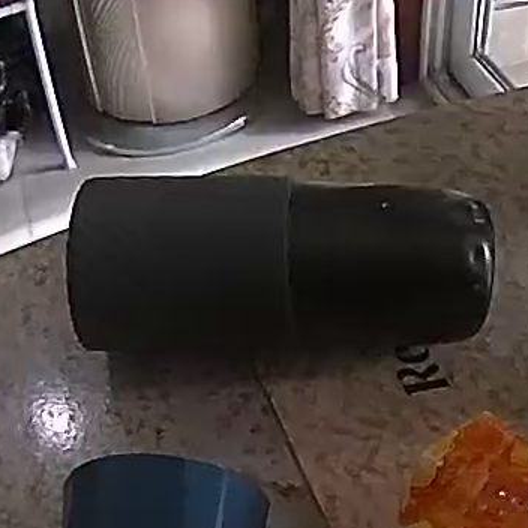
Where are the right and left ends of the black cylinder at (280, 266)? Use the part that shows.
(494, 269) and (66, 270)
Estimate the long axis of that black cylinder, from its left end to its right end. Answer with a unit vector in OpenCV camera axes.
[1.00, 0.01, -0.03]
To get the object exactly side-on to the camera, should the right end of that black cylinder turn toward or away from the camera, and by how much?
turn it 1° away from the camera
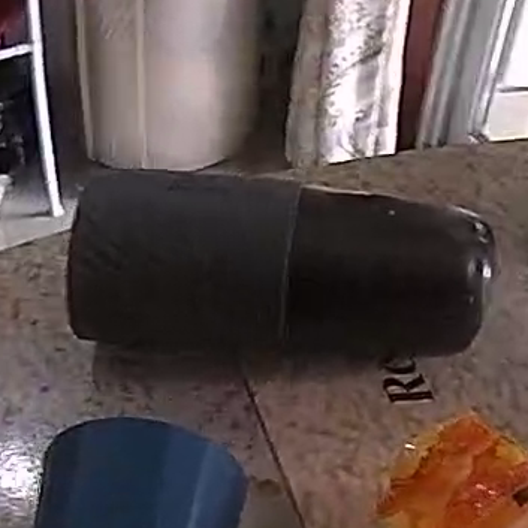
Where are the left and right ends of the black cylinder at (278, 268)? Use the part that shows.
(67, 258) and (490, 293)
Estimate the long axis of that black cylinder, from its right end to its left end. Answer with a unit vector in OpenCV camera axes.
[-0.99, -0.11, 0.01]
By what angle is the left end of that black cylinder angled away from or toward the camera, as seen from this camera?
0°
